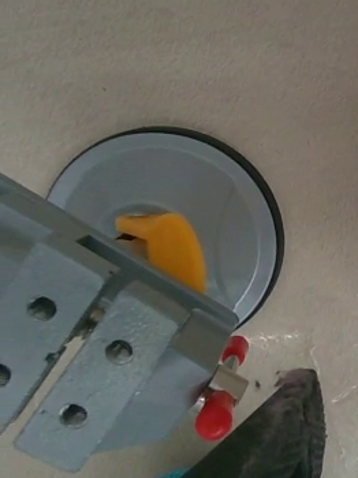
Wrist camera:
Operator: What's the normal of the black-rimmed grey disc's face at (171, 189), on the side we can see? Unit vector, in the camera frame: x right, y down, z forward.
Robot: (-0.32, 0.12, -0.94)
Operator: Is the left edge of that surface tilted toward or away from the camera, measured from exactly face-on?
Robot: Away from the camera
